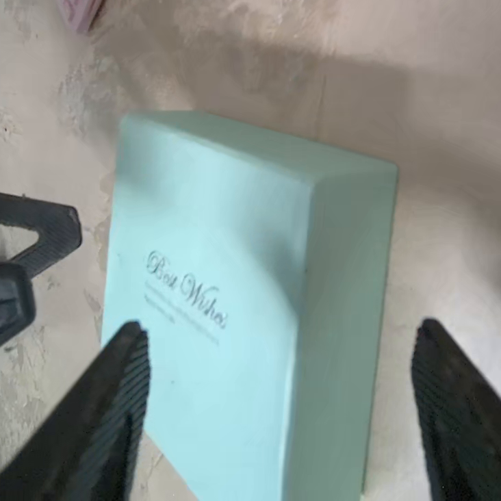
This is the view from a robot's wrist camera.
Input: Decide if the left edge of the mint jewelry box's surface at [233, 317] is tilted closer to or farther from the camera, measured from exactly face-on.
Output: farther
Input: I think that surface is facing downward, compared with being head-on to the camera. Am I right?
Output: yes
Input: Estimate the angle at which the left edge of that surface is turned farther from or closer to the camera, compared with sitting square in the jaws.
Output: farther by 40°
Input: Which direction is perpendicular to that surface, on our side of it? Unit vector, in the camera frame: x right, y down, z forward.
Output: [-0.69, 0.18, -0.70]
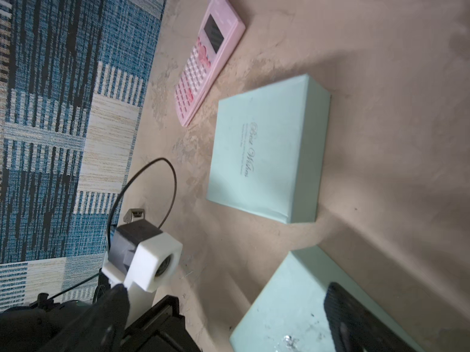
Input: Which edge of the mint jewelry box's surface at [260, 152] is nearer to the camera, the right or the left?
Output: right
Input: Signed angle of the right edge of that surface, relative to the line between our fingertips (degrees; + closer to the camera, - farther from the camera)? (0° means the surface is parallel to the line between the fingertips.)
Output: 48
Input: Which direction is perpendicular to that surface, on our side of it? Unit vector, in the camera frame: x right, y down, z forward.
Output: [-0.71, -0.11, -0.69]
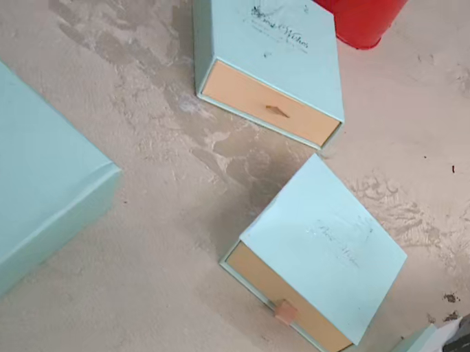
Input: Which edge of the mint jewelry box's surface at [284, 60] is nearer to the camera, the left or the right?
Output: left
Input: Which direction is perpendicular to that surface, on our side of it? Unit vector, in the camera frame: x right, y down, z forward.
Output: [0.36, -0.52, -0.78]
